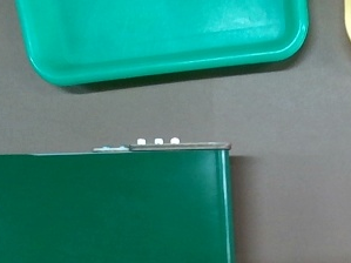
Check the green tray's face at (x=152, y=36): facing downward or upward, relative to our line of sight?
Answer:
upward
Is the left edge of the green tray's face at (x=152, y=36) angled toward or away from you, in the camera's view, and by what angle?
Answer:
away from me by 22°
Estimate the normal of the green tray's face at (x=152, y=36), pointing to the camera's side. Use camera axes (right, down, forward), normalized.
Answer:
x=-0.34, y=-0.09, z=-0.94
